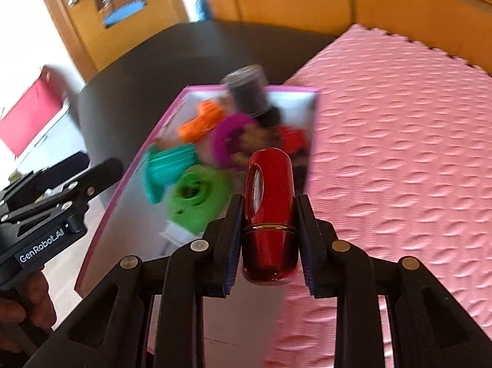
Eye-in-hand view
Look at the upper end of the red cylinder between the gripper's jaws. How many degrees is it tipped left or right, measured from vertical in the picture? Right by 1 degree
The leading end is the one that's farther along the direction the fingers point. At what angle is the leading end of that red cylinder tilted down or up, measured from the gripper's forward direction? Up by 40 degrees
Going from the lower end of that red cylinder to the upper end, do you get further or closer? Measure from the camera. Further
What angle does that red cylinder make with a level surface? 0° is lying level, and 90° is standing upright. 6 degrees
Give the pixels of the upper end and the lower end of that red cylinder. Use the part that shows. (270,148) and (269,284)
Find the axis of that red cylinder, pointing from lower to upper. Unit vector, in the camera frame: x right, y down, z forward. x=0.06, y=-0.91, z=0.40
